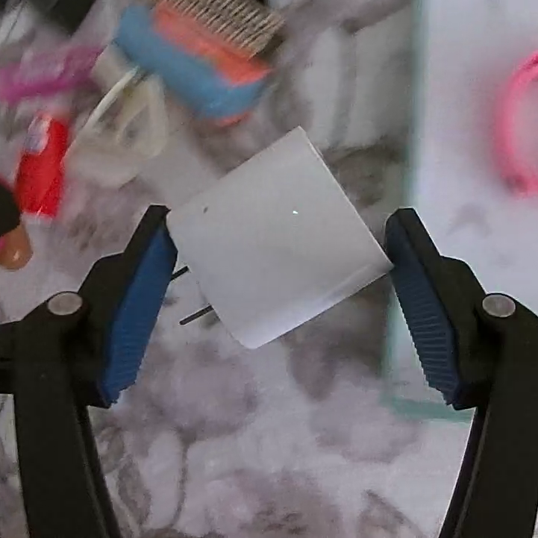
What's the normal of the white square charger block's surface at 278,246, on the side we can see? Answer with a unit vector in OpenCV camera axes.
(-0.17, 0.17, -0.97)
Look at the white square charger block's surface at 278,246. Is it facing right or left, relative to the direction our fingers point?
left
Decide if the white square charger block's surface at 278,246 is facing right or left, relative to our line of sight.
left
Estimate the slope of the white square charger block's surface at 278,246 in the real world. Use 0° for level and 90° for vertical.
10 degrees
